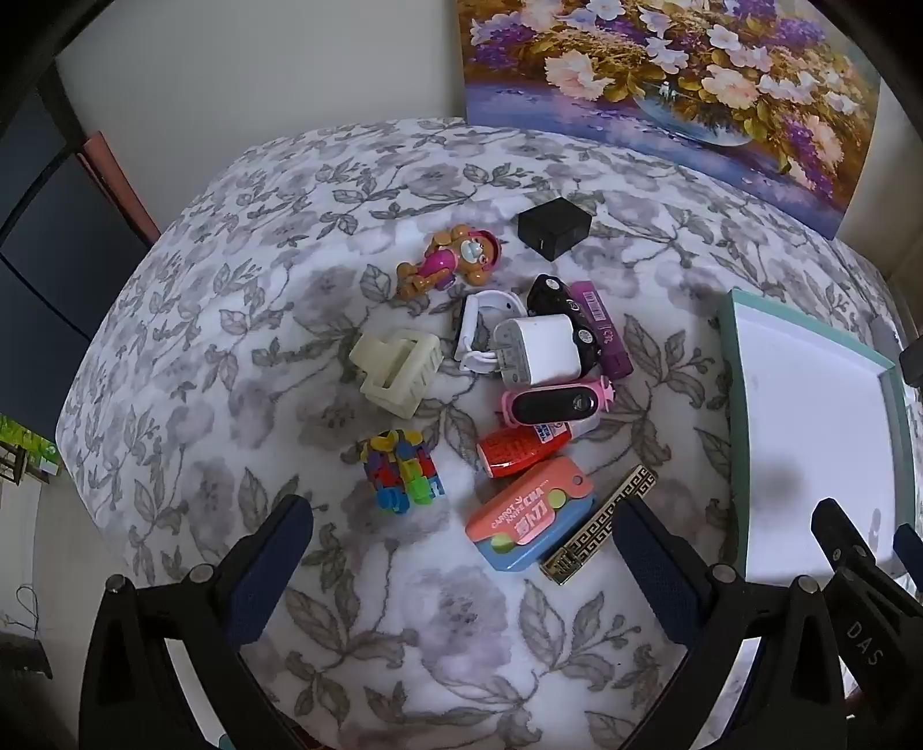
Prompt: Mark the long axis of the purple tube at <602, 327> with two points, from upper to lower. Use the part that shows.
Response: <578, 278> and <624, 377>

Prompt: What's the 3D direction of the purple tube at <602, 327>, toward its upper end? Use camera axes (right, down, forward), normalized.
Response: x=-0.20, y=-0.87, z=0.45

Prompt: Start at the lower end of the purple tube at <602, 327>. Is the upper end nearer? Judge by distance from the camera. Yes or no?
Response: no

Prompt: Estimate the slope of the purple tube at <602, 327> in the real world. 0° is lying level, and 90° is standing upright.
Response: 1°

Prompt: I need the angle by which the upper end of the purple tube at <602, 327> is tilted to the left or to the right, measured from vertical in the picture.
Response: left by 25°

